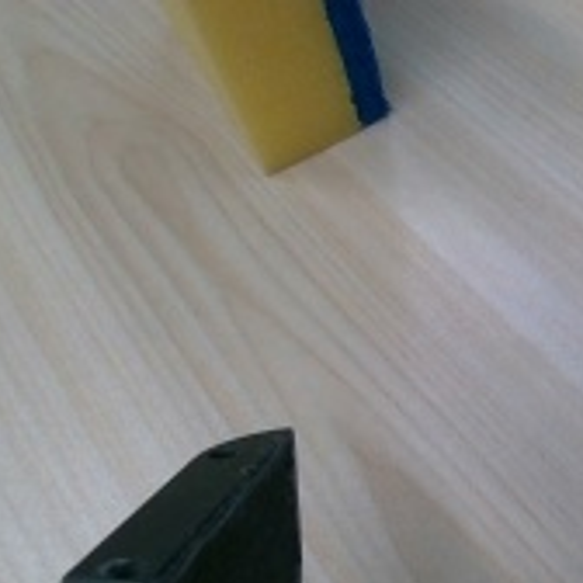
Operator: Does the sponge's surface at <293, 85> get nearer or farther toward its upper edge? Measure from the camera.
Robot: nearer
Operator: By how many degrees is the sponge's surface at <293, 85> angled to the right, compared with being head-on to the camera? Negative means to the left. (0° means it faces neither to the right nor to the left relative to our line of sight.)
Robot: 23
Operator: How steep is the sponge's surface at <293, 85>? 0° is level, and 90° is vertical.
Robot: 88 degrees
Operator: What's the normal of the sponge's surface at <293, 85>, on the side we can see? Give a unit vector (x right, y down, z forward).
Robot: (0.34, 0.67, -0.65)
